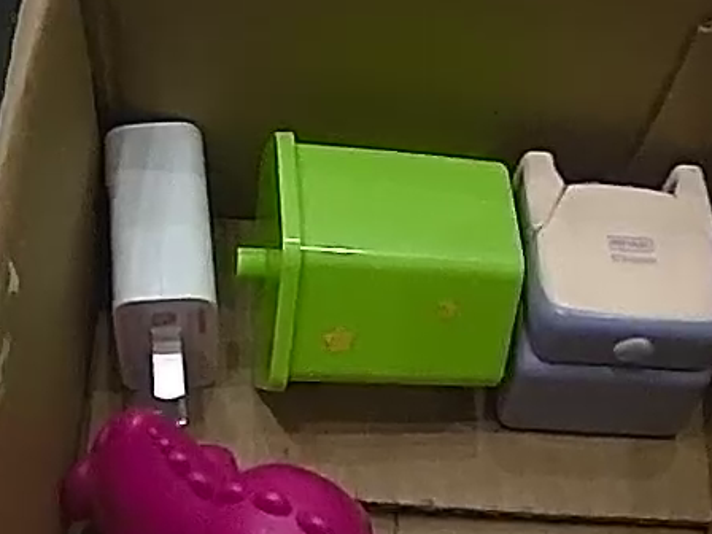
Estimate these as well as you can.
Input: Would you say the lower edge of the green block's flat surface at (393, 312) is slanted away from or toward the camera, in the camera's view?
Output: Away.
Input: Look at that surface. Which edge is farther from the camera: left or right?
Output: Right.
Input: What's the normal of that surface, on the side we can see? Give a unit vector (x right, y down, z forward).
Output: (0.13, 0.47, -0.87)
